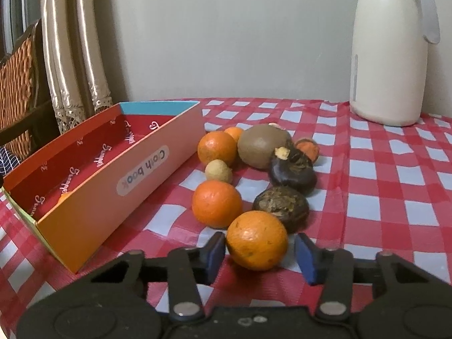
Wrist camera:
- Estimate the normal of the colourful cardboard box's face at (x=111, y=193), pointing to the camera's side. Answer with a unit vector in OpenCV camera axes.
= [0.88, 0.18, -0.43]
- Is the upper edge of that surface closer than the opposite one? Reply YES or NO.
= YES
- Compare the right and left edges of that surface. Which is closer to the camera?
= left
